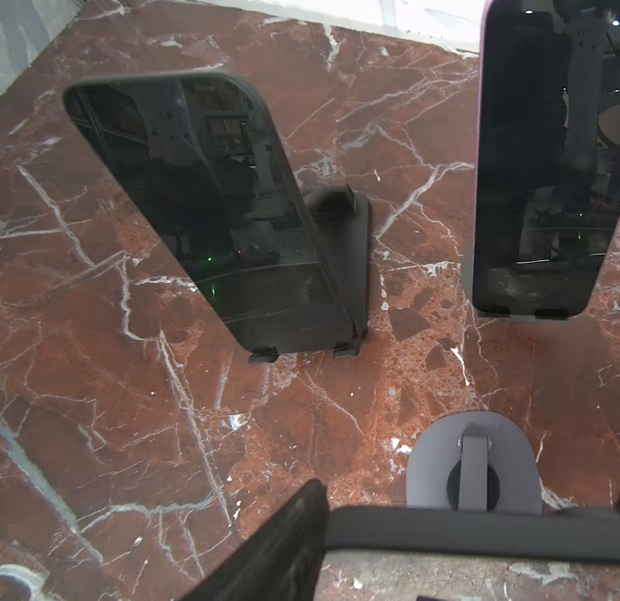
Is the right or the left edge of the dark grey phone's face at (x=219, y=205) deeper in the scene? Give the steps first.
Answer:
Normal (right, down, forward): (-0.25, 0.69, -0.68)
Result: the left edge
